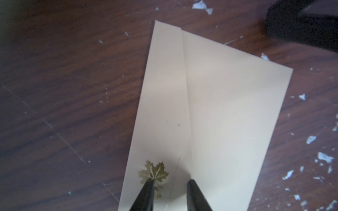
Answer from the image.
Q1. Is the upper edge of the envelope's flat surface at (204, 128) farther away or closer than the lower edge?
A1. closer

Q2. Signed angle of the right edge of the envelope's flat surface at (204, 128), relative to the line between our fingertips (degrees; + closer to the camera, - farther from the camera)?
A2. -4

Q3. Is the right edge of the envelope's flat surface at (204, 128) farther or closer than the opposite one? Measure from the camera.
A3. farther

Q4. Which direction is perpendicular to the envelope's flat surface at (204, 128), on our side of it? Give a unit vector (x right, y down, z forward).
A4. (0.08, 0.09, -0.99)

